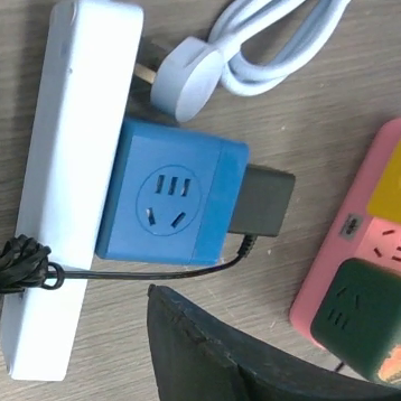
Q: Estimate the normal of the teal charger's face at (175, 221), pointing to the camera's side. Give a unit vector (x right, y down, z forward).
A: [0.52, 0.24, -0.82]
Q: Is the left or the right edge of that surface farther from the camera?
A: right
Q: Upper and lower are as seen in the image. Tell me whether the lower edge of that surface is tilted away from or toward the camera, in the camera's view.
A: away
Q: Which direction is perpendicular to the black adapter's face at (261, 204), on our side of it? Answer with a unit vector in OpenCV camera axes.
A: [0.65, 0.23, -0.73]
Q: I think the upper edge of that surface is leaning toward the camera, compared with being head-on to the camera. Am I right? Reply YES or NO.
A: YES
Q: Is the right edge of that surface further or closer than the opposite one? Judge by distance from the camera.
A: further
